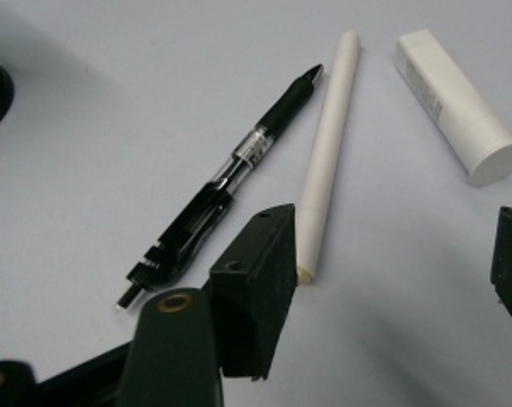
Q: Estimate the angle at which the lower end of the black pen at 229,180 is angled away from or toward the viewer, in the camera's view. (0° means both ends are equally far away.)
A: Toward by 21 degrees
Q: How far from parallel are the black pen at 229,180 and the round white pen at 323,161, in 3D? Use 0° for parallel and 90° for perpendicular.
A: 20 degrees
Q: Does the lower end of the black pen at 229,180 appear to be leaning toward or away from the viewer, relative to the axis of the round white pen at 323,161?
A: Away
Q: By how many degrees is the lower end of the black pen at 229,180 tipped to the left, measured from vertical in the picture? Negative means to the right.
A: 38
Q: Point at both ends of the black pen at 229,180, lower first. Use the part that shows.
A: 128,311 and 320,64
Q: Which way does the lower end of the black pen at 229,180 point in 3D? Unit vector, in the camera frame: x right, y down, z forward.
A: (-0.54, 0.79, -0.30)
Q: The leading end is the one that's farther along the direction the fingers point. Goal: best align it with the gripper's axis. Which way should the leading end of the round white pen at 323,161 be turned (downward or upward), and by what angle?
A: Turn it down by 42 degrees
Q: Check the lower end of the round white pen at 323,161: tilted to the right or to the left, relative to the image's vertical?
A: Left
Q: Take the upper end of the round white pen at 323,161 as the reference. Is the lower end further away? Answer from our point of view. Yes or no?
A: No
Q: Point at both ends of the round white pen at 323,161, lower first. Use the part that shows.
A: 299,283 and 350,31
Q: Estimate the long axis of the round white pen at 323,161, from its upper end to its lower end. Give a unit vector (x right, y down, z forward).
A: (-0.25, 0.86, -0.45)
